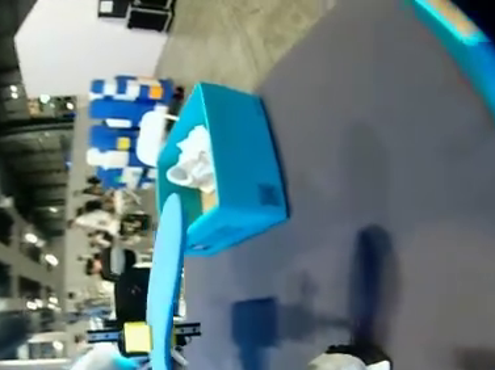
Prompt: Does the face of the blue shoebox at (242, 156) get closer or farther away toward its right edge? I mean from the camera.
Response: farther away

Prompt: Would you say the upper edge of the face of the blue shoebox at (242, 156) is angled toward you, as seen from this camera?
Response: no

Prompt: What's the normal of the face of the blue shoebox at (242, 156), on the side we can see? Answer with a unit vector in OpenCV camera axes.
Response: x=0.53, y=-0.41, z=-0.74

